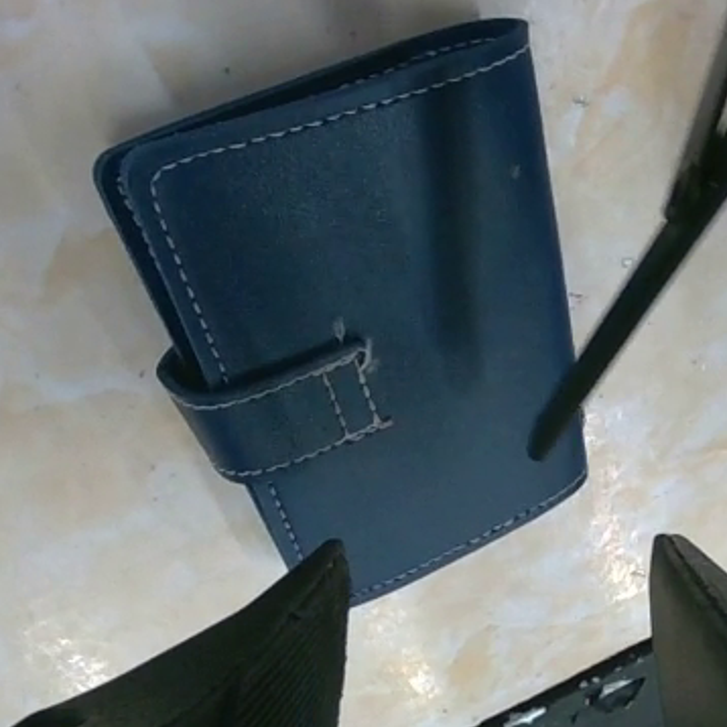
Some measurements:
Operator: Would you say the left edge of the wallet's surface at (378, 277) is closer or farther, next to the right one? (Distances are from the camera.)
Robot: closer
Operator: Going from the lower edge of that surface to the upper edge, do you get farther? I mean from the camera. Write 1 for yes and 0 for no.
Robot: 0
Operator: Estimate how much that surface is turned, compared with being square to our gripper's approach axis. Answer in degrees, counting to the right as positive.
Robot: 27
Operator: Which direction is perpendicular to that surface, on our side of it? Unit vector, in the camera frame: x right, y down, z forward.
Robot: [0.30, 0.43, -0.85]
